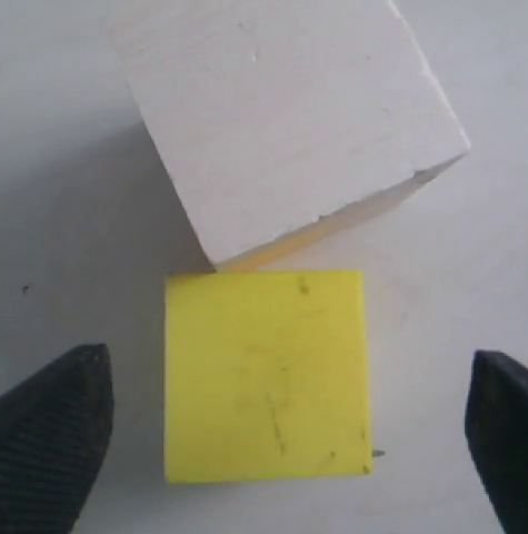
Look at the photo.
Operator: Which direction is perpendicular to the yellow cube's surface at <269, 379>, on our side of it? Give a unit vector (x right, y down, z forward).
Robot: (0.01, -0.08, -1.00)
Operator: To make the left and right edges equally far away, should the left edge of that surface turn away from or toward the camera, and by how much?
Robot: turn it 1 deg away from the camera
